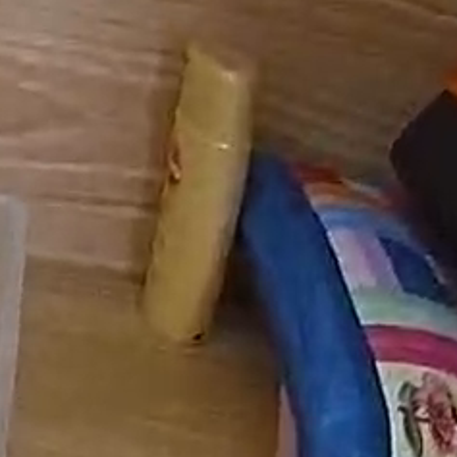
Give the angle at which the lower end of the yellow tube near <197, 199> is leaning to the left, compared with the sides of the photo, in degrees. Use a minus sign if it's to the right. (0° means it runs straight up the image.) 10
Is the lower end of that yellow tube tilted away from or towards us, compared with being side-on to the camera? away
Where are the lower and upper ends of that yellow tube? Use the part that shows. <167, 344> and <219, 52>
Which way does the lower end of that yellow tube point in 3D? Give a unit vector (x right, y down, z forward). x=-0.22, y=0.90, z=0.37
